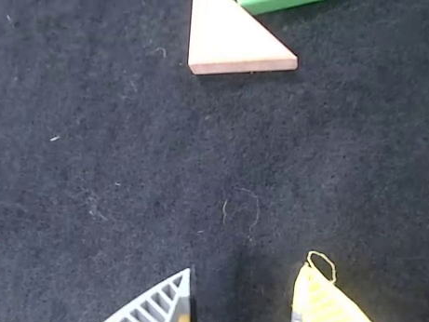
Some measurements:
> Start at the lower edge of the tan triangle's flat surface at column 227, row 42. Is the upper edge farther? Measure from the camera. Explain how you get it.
Normal (right, down, forward): [-0.25, -0.21, -0.95]
Result: yes
